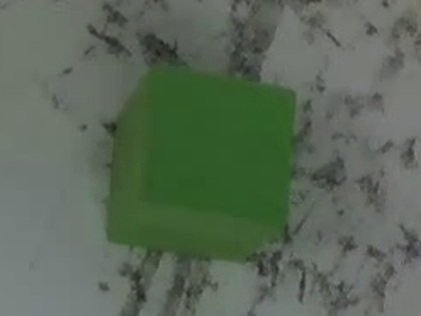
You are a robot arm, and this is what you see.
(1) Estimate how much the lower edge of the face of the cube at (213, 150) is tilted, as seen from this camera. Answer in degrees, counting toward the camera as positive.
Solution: 18
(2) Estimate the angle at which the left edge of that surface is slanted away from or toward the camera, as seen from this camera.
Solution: Toward the camera by 15 degrees
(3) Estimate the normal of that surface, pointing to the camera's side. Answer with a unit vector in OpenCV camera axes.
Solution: (0.24, -0.29, -0.93)
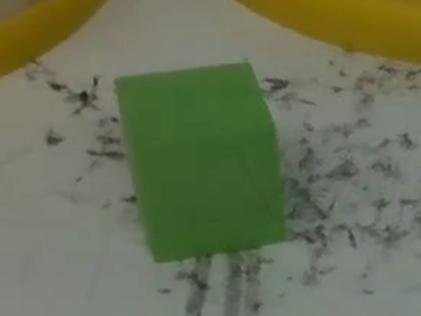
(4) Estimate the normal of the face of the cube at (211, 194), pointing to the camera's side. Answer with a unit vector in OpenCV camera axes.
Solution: (0.12, 0.52, -0.84)
